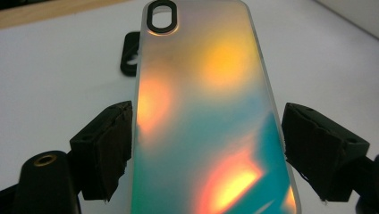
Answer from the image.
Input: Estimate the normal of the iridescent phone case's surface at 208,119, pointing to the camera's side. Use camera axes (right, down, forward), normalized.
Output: (0.06, -0.42, -0.91)
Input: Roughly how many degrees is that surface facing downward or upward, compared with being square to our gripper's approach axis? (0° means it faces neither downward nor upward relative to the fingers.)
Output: up by 42°
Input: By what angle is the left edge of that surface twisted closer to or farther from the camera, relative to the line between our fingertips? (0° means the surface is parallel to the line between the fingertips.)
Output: closer by 4°
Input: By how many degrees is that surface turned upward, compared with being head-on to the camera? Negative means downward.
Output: 21
